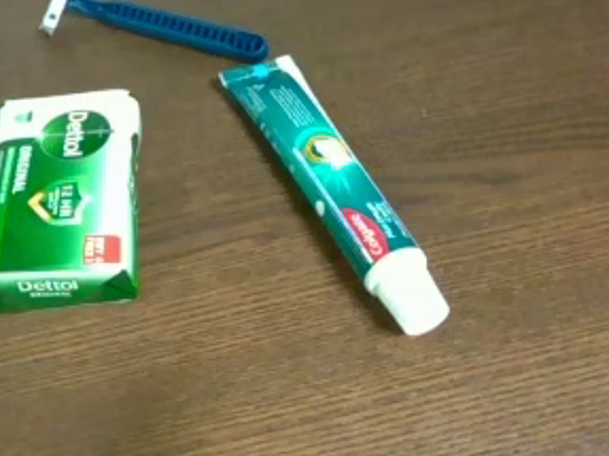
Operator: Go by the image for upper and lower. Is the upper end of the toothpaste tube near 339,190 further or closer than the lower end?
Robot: further
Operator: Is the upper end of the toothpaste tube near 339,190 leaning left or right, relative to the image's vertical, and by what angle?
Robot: left by 34°
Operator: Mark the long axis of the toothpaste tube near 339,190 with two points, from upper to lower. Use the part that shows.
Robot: 247,55 and 433,328
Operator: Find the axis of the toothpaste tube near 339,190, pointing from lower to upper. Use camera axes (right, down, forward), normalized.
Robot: [-0.42, -0.70, 0.57]
